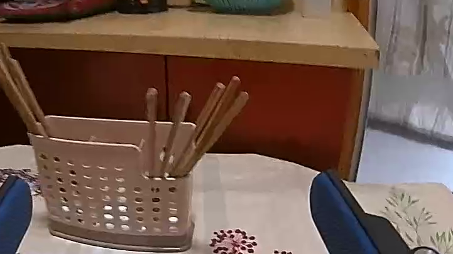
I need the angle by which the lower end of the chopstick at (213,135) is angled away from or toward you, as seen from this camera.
Away from me by 37 degrees

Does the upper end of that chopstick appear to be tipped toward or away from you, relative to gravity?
Toward me

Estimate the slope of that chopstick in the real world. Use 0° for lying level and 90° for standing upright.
55 degrees

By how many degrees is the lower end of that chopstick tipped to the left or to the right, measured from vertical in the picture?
To the left by 39 degrees

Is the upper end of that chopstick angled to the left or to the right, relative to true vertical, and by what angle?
To the right by 31 degrees

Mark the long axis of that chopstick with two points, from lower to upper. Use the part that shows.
(178,177) and (247,92)

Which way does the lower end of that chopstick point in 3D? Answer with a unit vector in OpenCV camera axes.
(-0.53, 0.65, 0.55)

